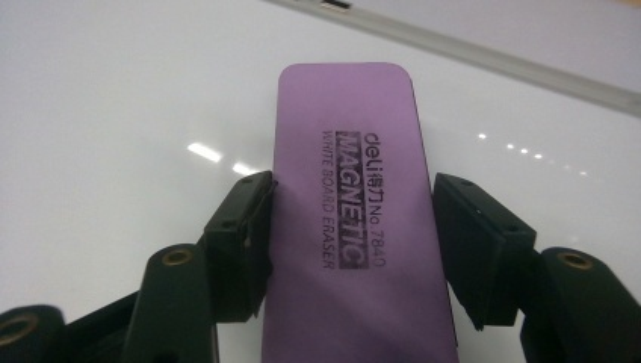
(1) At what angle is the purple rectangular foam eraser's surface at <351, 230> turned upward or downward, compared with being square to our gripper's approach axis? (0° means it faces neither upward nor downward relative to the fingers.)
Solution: Up by 43 degrees
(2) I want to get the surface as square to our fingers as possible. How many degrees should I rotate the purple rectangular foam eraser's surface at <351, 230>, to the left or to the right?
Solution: Turn it right by 3 degrees
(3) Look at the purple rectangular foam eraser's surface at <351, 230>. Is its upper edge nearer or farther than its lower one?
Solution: Farther
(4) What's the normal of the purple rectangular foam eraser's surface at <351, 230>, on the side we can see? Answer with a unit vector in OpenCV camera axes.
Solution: [-0.03, -0.43, -0.90]
